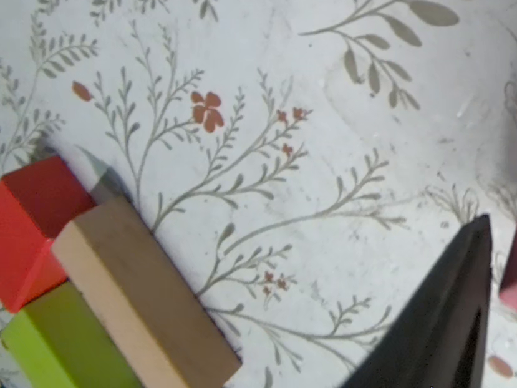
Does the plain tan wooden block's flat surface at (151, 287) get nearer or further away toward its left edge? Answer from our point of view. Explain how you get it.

Normal (right, down, forward): (0.33, -0.34, -0.88)
Result: Nearer

